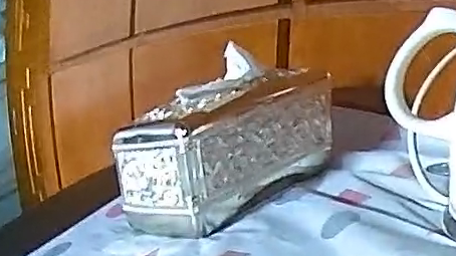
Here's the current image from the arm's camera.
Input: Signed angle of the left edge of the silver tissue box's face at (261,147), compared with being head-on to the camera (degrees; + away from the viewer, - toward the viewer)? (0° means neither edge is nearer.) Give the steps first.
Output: Normal (right, down, forward): (0.63, 0.05, -0.78)
Result: -42
